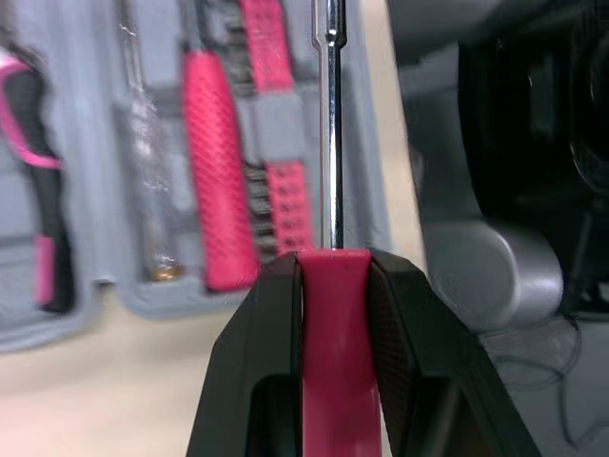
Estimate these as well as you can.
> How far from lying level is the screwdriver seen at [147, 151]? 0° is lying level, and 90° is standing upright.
2 degrees.
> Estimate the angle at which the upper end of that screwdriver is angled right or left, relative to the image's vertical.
Left by 9 degrees.
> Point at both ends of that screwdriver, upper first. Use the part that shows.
[124, 0] and [167, 280]
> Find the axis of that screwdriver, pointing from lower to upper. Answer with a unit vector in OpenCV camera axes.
x=-0.14, y=-0.99, z=-0.05
